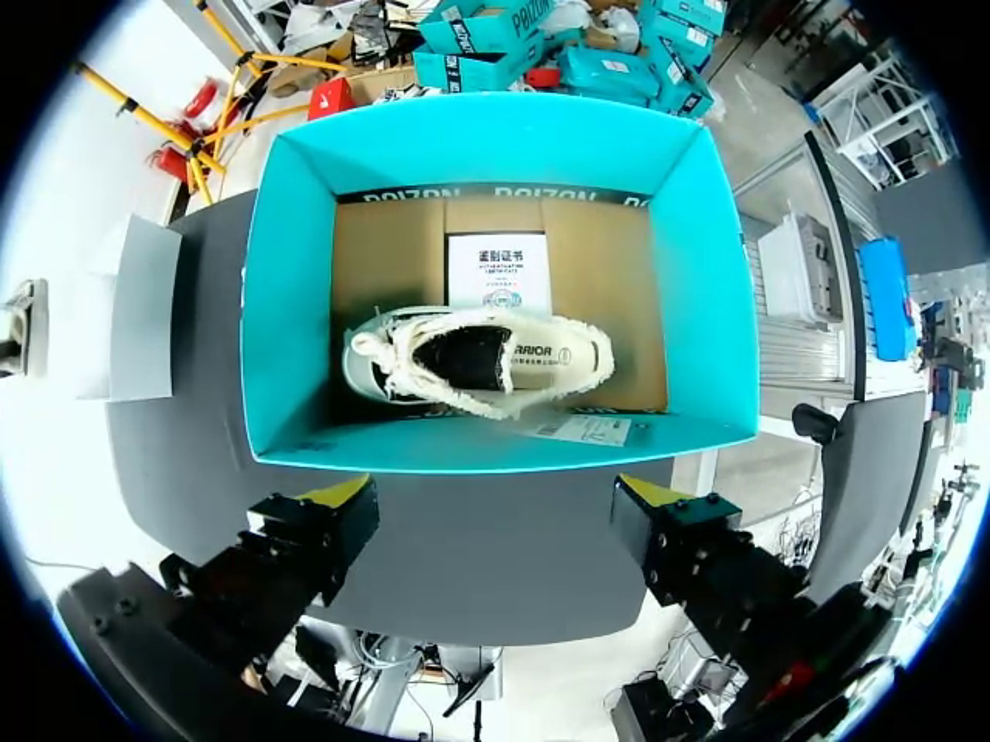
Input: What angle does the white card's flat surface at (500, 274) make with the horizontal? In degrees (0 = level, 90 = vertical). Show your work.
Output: Normal (right, down, forward): [0.00, 0.02, -1.00]
Up: [0.00, 0.03, -1.00]
Result: 0°
